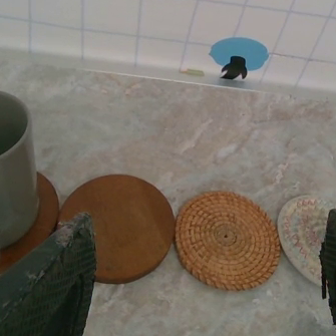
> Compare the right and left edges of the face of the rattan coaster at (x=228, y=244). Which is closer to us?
Left
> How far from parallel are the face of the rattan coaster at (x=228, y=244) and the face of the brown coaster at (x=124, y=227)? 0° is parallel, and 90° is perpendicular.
1 degree
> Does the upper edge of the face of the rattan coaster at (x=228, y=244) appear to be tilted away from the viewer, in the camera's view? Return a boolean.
True
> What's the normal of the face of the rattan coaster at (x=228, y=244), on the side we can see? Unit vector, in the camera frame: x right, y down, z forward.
(0.14, -0.63, -0.77)
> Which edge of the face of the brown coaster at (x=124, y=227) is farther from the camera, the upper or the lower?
Upper
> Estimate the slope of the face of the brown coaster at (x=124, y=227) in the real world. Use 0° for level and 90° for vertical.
1 degree
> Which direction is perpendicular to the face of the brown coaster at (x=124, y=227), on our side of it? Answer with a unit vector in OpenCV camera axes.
(0.14, -0.62, -0.78)
